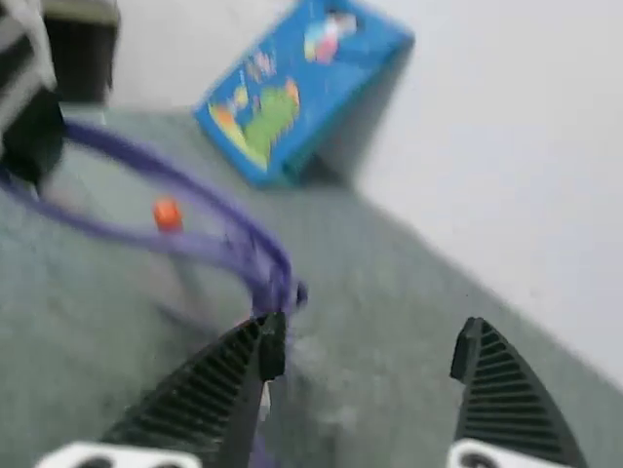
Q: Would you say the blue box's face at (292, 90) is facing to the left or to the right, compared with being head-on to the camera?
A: left
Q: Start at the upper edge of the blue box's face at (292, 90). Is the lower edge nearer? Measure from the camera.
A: yes
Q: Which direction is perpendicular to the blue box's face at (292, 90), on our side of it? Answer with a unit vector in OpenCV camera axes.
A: [-0.42, -0.29, -0.86]
